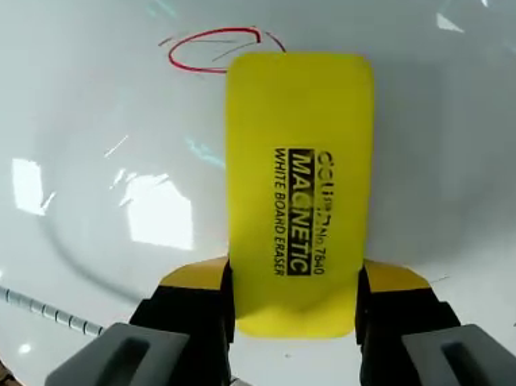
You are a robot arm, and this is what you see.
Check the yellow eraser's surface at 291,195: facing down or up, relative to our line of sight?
Down
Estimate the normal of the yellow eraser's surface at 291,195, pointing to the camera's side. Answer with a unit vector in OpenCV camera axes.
(-0.11, 0.19, -0.98)
